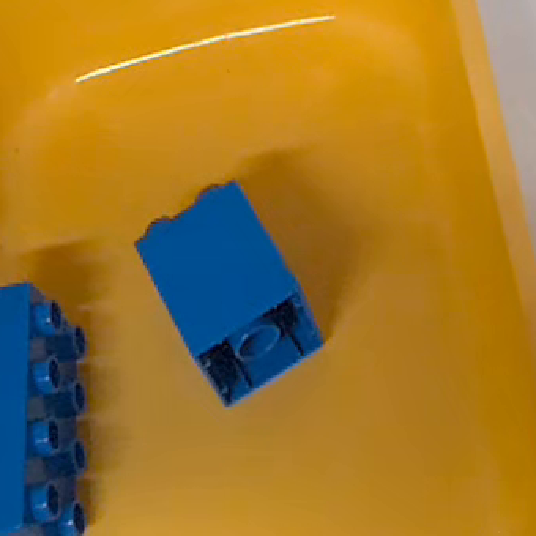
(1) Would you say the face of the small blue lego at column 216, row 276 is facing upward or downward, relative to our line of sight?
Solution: Up.
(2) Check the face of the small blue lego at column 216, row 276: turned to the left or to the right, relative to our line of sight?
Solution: Left.
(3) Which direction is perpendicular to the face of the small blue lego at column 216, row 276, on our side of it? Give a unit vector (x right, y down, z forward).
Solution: (-0.27, -0.47, -0.84)
